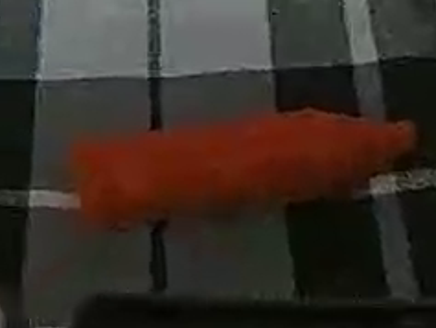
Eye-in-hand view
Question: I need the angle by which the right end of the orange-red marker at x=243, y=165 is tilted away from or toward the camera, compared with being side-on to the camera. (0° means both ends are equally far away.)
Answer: away by 5°

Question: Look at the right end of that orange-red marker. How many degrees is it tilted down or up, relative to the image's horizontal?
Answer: up by 7°

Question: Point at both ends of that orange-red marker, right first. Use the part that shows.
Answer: x=417, y=142 and x=68, y=182

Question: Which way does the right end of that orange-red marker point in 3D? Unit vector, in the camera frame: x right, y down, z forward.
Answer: x=0.99, y=-0.12, z=0.08

